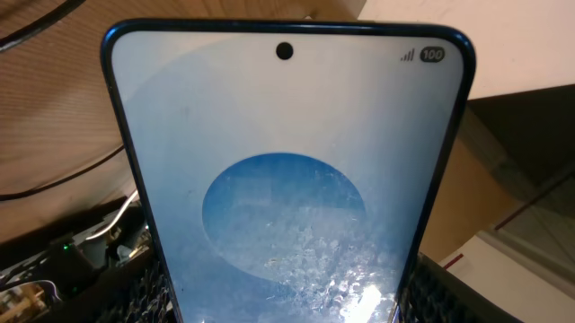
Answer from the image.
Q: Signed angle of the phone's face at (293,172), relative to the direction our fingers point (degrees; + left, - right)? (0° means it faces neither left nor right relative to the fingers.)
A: 2
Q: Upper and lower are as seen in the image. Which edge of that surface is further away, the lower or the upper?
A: the lower edge
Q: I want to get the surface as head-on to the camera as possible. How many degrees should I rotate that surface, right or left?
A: turn it 2 degrees right
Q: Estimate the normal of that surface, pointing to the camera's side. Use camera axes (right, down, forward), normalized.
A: [-0.05, 0.43, -0.90]
